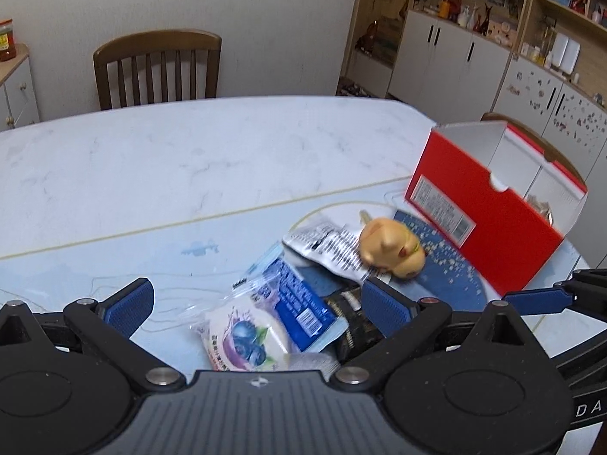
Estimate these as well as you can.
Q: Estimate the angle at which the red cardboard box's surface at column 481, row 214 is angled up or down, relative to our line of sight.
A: Down by 16 deg.
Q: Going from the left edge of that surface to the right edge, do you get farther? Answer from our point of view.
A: No.
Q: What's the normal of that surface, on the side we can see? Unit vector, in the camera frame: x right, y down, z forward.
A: x=-0.83, y=0.25, z=-0.50
